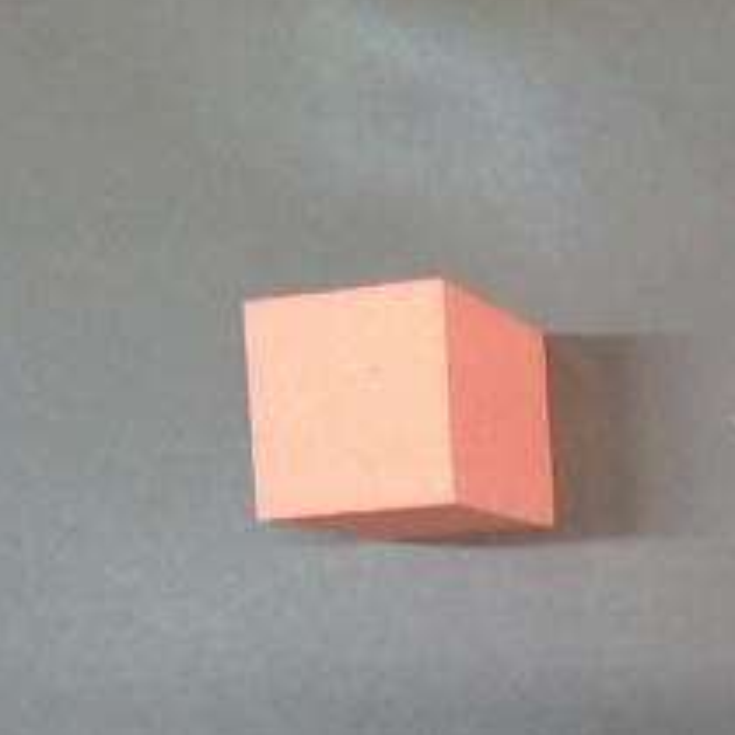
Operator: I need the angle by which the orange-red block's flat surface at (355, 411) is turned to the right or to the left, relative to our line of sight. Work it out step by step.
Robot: Normal (right, down, forward): x=-0.52, y=-0.21, z=-0.83
Result: Left by 32 degrees.
